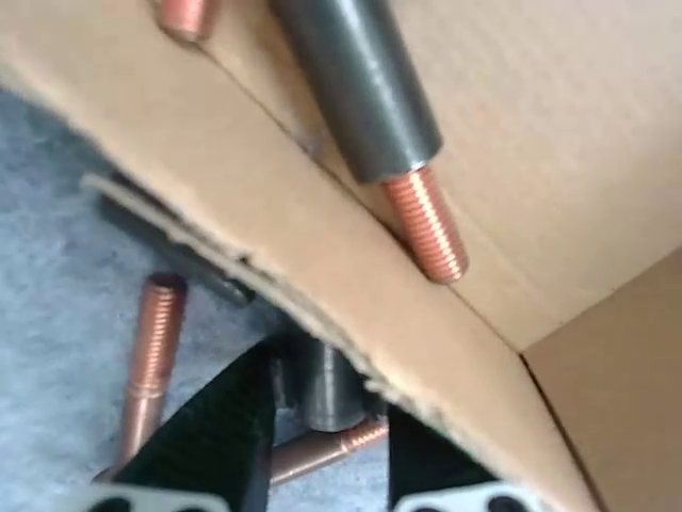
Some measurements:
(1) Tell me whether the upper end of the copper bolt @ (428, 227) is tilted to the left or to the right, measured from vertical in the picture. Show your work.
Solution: Ends: upper (404, 172); lower (452, 281)
Result: Left.
